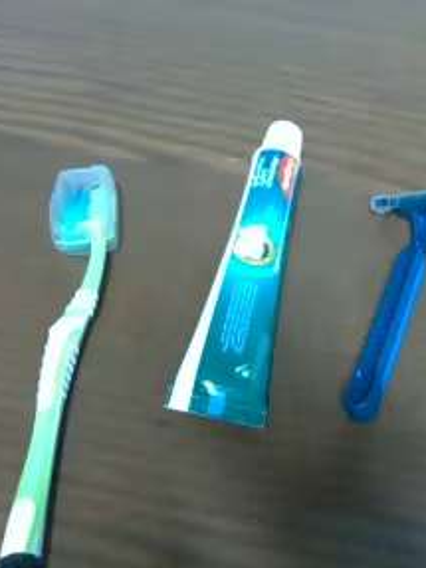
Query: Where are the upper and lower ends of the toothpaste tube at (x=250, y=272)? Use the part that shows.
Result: (x=286, y=121) and (x=216, y=418)
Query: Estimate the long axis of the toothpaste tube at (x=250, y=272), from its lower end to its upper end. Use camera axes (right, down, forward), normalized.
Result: [0.22, -0.82, 0.53]
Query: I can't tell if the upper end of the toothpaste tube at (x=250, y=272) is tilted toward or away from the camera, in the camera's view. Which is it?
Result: Away from the camera
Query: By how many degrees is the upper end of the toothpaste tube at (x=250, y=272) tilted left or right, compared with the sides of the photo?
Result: Right by 13°
